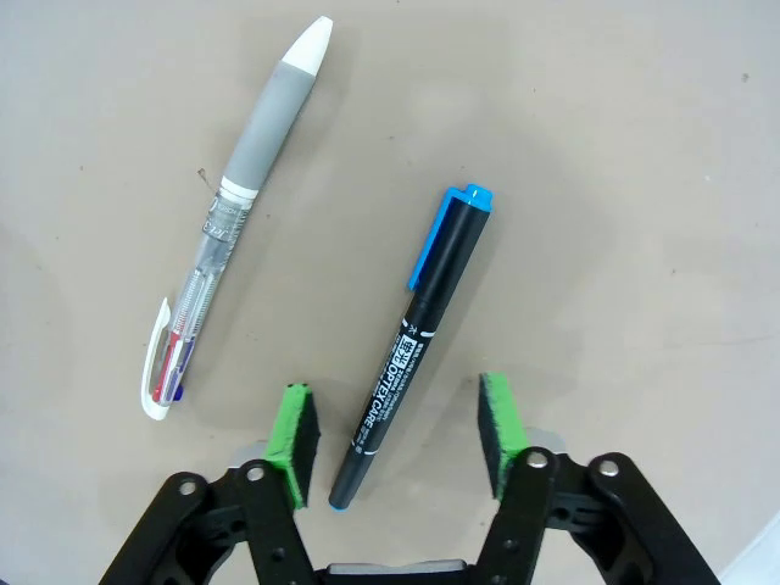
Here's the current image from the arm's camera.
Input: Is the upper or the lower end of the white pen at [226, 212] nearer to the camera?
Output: Upper
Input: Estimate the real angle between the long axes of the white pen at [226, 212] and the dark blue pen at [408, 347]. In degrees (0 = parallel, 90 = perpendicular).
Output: 10°
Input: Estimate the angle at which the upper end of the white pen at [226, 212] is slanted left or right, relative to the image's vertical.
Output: 24° right
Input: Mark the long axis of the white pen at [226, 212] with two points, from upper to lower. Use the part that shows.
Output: [328, 18] and [152, 418]
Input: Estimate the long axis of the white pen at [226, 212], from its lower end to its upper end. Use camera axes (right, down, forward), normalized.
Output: x=0.50, y=-0.81, z=-0.30
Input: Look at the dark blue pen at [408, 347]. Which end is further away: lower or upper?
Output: Lower
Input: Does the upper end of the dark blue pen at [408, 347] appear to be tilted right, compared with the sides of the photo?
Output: Yes
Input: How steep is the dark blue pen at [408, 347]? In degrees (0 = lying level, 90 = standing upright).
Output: 0°
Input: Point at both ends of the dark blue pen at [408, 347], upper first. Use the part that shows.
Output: [476, 185] and [336, 508]
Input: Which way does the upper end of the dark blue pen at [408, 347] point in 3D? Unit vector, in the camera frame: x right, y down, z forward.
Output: x=0.34, y=-0.88, z=-0.33
